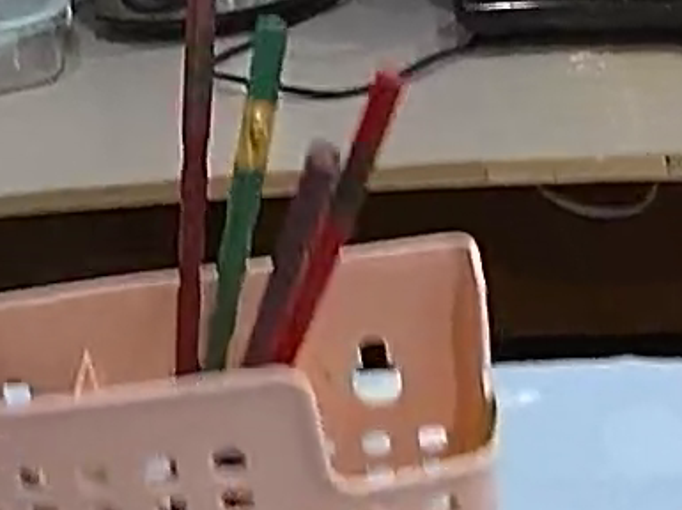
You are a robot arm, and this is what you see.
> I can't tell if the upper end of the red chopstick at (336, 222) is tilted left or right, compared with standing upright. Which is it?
right
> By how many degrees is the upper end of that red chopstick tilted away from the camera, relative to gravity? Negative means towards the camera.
3
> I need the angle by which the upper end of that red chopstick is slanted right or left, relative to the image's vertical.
21 deg right
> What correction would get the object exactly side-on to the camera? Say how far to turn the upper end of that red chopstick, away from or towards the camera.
turn it 20 deg away from the camera
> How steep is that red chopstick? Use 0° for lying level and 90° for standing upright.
62 deg
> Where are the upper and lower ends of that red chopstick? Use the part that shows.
(394, 70) and (277, 374)
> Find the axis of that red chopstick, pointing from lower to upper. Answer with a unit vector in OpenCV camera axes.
x=0.35, y=-0.87, z=-0.35
